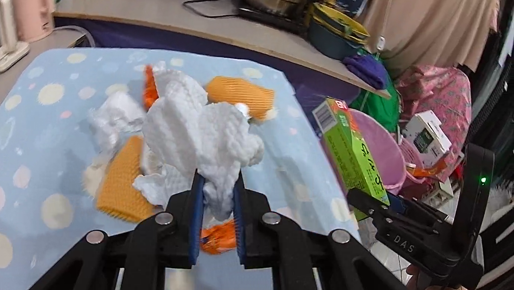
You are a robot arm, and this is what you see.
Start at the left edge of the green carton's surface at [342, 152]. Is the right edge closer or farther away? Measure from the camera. closer
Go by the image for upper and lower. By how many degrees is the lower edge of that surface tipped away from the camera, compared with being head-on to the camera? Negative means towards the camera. -2
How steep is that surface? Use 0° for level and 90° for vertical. 77°
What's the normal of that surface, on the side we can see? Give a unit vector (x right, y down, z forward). x=-0.77, y=-0.07, z=-0.63
